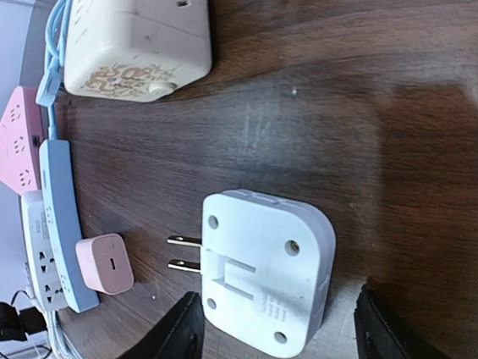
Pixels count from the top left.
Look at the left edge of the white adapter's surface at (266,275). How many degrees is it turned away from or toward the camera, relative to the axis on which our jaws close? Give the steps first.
Normal (right, down, forward): (-0.63, 0.10, -0.77)
Line between the fingertips: (0.99, -0.01, -0.14)
Result: 31° away.
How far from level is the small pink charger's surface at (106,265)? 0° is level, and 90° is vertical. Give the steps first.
Normal (right, down, forward): (0.74, -0.23, -0.63)
Up: (-0.62, 0.10, -0.78)
Result: 90°.
